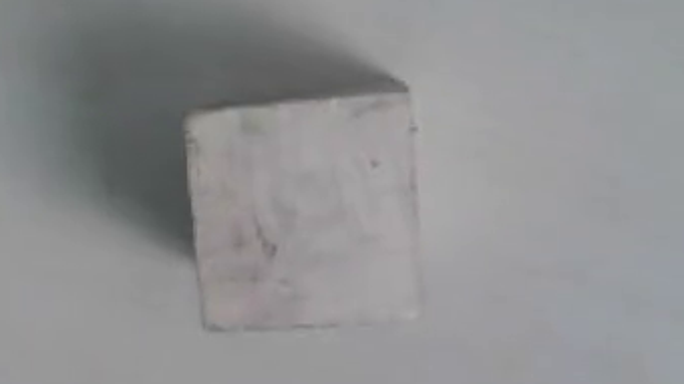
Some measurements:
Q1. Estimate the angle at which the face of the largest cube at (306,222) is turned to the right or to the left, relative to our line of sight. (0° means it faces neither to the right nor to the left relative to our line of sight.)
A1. 4 degrees to the left

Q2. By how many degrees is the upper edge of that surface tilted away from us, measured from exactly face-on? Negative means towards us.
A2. -6

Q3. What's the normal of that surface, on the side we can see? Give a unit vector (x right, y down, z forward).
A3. x=-0.03, y=0.07, z=-1.00

